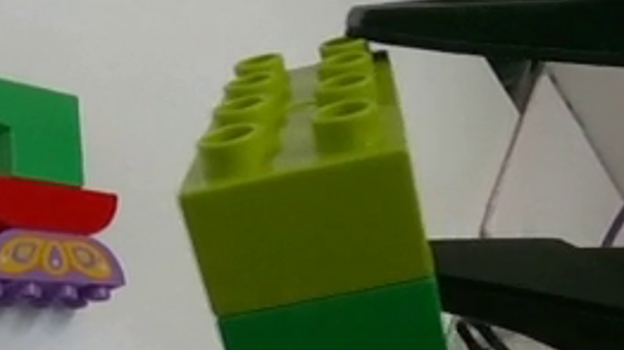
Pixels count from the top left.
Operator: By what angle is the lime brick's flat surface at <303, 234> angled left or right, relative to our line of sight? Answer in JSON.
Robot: {"direction": "left", "degrees": 3}
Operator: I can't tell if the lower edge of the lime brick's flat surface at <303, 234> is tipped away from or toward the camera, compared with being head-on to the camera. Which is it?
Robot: Away.
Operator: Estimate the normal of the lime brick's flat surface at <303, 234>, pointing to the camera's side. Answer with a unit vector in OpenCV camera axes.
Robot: (-0.04, 0.33, -0.94)
